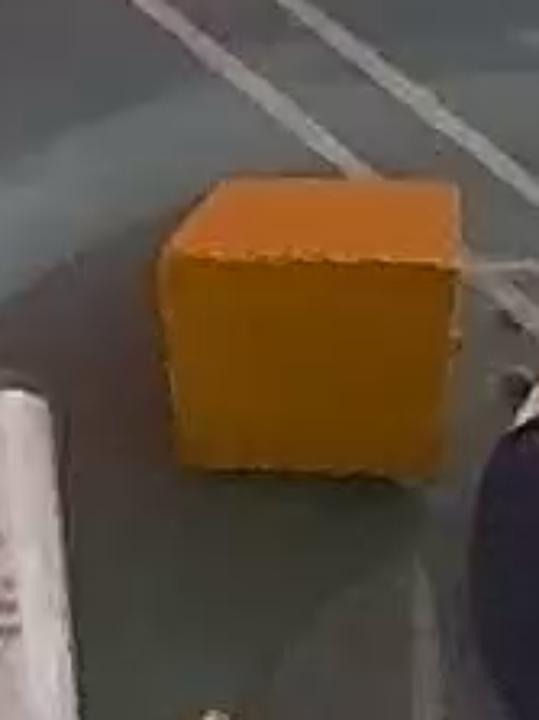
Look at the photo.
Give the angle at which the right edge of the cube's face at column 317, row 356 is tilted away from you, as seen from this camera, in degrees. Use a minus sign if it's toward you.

-3

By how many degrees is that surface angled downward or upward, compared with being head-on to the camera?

51 degrees down

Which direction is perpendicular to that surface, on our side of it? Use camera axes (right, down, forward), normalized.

x=-0.05, y=0.78, z=-0.62

